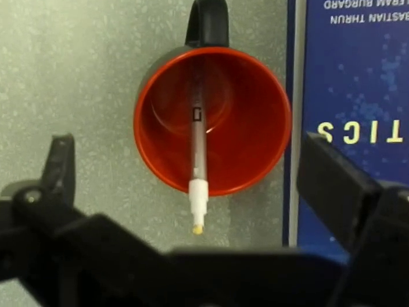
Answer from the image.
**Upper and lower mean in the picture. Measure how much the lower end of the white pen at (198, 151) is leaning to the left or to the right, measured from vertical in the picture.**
1 deg right

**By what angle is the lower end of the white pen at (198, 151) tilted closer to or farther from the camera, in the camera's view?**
30 deg closer

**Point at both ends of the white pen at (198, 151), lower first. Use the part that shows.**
(199, 234) and (197, 71)

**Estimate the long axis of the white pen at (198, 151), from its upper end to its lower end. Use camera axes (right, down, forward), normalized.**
x=0.01, y=0.87, z=-0.48

